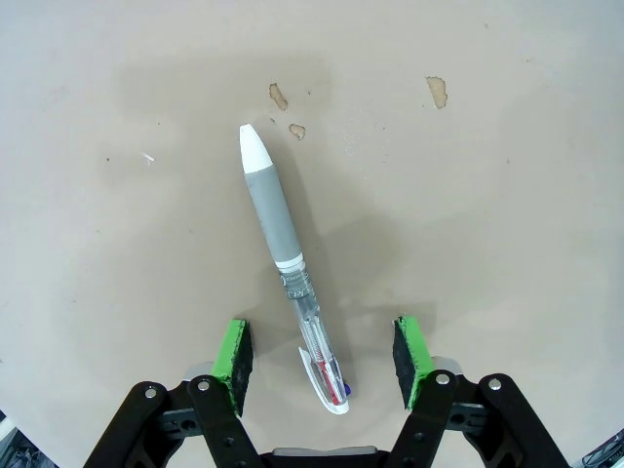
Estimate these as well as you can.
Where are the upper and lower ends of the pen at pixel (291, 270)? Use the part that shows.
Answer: (245, 124) and (339, 414)
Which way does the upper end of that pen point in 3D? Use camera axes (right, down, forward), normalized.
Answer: (-0.25, -0.89, -0.37)
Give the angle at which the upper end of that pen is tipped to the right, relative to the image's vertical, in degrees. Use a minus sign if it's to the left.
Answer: -18
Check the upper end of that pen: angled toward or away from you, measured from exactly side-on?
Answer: toward me
